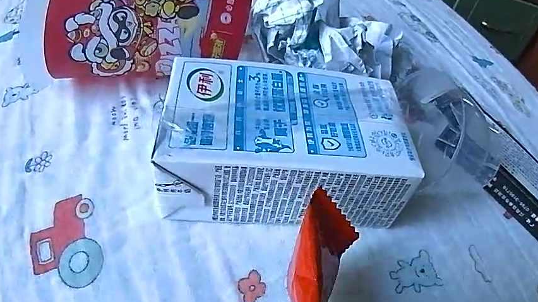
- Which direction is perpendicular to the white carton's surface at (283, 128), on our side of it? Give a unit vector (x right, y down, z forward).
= (0.13, -0.66, -0.74)
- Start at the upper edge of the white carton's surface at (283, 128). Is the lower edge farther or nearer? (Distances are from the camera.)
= Nearer
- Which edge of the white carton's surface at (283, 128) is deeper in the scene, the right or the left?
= The right edge
